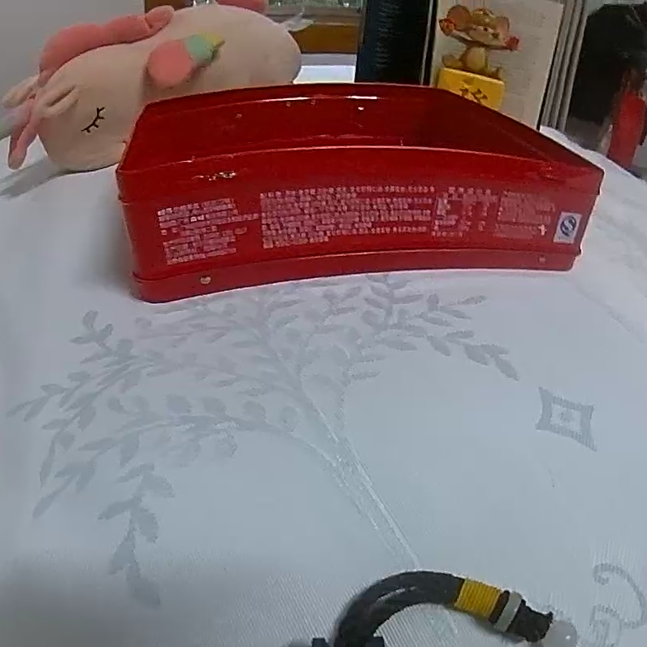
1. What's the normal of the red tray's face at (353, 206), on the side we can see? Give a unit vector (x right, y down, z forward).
[0.24, 0.55, -0.80]
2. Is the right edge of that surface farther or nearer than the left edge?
Farther
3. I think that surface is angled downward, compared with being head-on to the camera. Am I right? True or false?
True
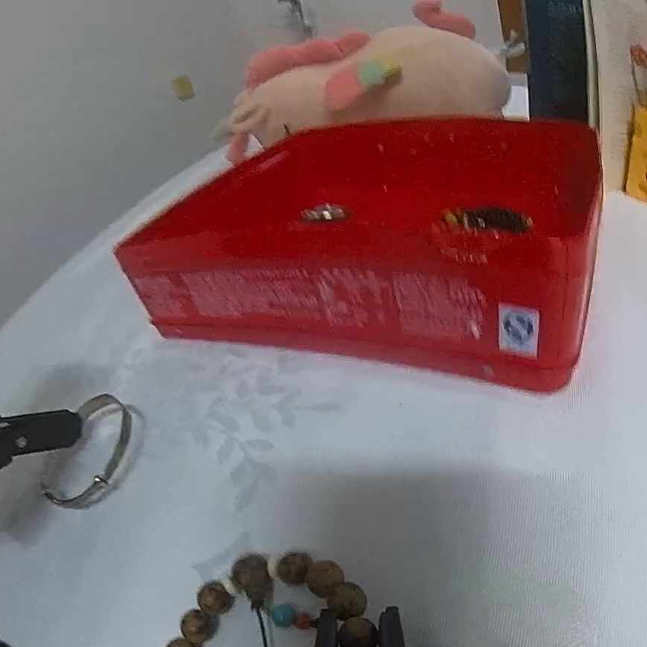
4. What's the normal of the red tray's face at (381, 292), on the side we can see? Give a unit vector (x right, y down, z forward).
[-0.47, 0.58, -0.66]
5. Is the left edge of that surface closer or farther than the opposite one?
Farther
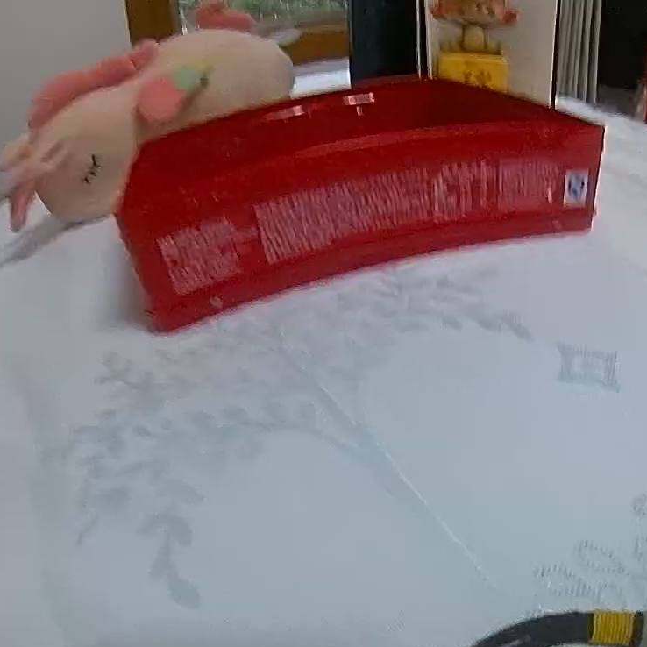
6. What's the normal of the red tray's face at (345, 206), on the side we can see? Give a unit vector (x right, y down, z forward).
[0.25, 0.46, -0.85]
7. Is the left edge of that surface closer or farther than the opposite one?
Closer
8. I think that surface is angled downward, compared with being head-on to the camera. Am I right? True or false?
True
